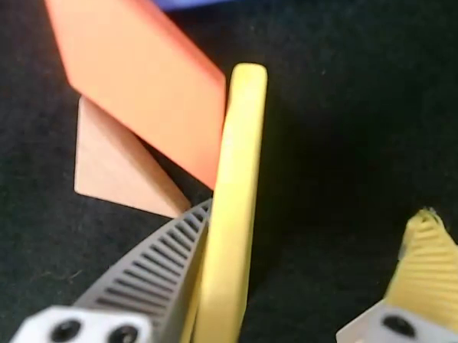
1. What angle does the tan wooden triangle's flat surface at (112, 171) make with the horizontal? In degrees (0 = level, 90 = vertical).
4°
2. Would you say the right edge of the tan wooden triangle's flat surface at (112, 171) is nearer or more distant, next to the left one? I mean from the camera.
Nearer
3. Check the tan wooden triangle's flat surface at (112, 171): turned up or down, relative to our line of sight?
Down
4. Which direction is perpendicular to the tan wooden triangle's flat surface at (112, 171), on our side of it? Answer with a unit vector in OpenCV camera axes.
[-0.11, 0.57, -0.81]
